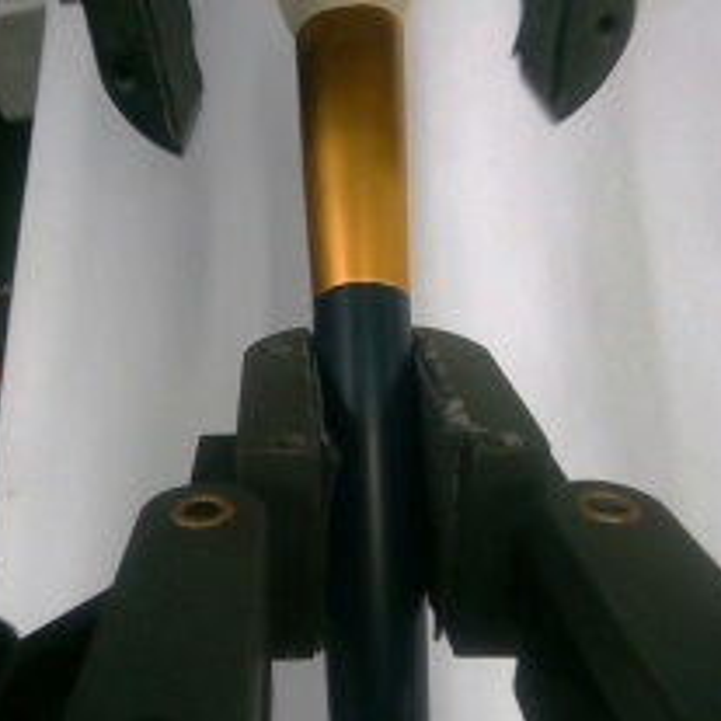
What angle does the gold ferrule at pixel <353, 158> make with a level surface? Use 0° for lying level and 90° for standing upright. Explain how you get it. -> Ends: upper <341, 8>; lower <363, 294>
Axis, lower to upper (right, down, forward): [-0.07, -0.94, 0.32]
Up: [-0.13, -0.38, -0.92]
Result: 4°
